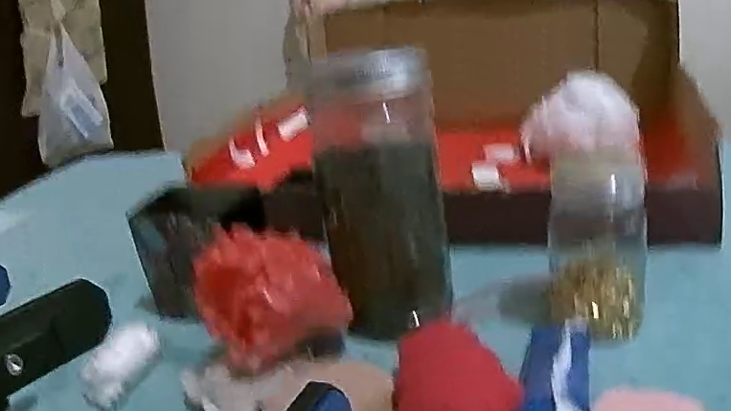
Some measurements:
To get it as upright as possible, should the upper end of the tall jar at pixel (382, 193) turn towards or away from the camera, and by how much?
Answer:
Turn it 1 degree towards the camera
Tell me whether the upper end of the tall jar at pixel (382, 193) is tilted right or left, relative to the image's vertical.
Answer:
Left
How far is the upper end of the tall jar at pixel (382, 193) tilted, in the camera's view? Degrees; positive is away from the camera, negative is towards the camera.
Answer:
-19
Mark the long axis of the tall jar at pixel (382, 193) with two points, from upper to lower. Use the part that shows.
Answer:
(362, 49) and (410, 335)
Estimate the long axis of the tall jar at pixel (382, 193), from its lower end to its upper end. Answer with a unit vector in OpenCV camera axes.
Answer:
x=-0.18, y=-0.93, z=-0.33
